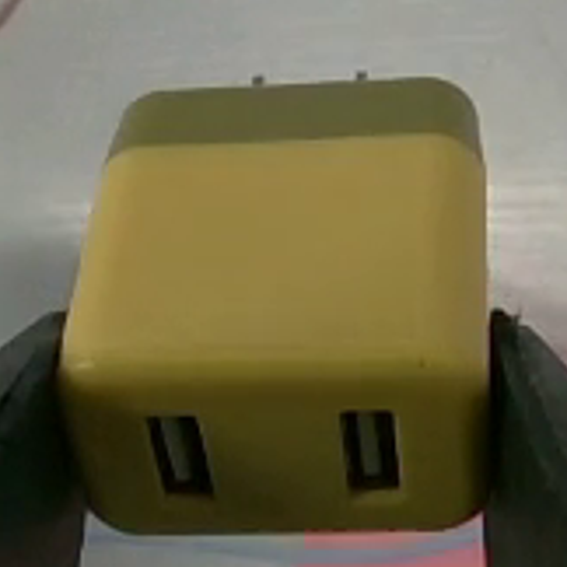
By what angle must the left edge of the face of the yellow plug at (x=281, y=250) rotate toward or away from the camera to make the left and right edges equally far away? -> Turn it toward the camera by 7 degrees.
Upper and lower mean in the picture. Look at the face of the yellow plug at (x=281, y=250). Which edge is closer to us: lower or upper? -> The lower edge.
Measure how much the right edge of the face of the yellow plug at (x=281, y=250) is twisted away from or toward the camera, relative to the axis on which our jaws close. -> Toward the camera by 3 degrees.
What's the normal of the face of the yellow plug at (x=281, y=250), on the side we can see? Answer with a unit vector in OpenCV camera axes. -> [-0.09, -0.67, -0.74]
